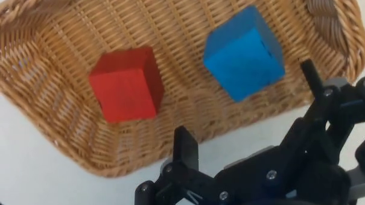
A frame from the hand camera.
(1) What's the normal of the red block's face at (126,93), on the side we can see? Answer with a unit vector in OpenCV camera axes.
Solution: x=-0.10, y=0.46, z=-0.88
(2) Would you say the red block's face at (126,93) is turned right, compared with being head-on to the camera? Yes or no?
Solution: no
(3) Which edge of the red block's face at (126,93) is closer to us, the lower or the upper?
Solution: upper
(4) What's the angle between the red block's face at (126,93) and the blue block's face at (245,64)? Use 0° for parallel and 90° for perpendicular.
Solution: 14 deg
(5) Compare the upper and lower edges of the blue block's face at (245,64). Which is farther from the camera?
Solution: lower
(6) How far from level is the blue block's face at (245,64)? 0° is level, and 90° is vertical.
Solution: 9 deg
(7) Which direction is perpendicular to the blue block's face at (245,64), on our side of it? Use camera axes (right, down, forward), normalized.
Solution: x=-0.14, y=0.65, z=-0.74
